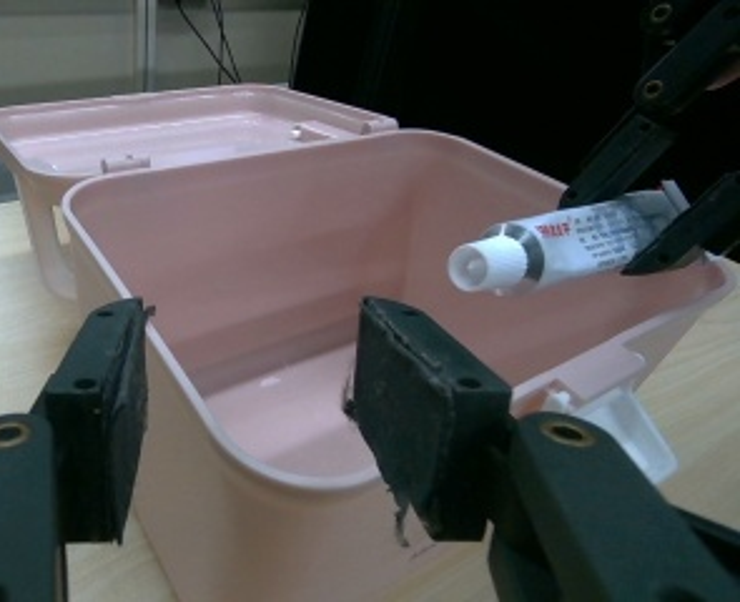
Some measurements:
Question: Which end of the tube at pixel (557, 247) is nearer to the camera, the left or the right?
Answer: left

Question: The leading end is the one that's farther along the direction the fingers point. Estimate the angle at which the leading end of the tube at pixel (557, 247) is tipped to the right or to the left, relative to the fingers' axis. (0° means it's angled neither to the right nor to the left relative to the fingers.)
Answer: 59 degrees right

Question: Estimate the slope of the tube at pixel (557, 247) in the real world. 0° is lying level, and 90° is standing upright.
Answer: 3 degrees

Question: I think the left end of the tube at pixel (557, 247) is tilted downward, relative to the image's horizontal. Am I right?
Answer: yes

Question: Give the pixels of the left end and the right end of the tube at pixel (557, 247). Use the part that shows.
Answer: (450, 276) and (689, 211)

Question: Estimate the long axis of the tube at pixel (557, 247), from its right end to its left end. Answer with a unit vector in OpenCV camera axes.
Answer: x=-0.69, y=0.20, z=-0.69

